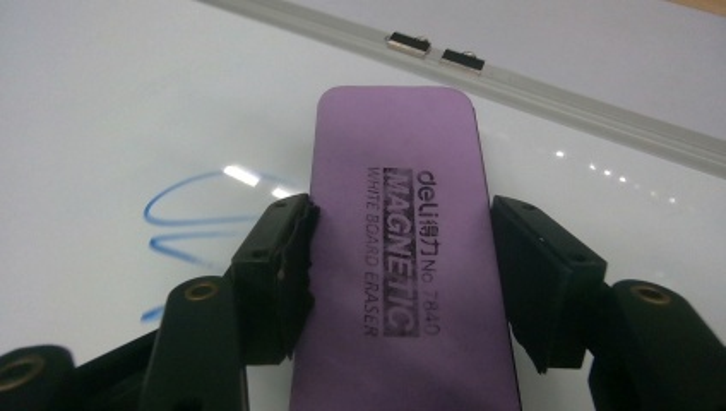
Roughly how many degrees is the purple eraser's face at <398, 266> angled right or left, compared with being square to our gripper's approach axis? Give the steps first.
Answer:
Normal (right, down, forward): (0.00, -0.41, -0.91)
Fingers: (-0.01, -0.31, 0.95)
Result: Left by 1°.
